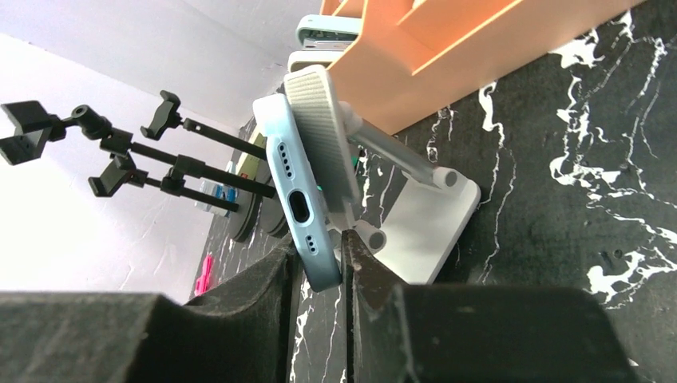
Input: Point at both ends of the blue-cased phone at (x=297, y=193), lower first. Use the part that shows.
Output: (x=325, y=289) and (x=269, y=96)
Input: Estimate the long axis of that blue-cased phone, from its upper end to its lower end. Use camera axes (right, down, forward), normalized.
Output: [0.27, 0.96, 0.09]
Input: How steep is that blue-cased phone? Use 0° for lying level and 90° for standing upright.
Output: 34 deg
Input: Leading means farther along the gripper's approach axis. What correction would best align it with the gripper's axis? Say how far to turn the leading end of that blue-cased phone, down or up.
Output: turn it down by 46 deg
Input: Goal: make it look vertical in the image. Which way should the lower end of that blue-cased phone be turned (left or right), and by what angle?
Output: turn it left by 16 deg
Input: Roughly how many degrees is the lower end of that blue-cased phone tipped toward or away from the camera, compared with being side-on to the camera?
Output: away from the camera by 4 deg
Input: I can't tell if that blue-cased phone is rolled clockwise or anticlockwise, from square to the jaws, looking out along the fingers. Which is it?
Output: anticlockwise
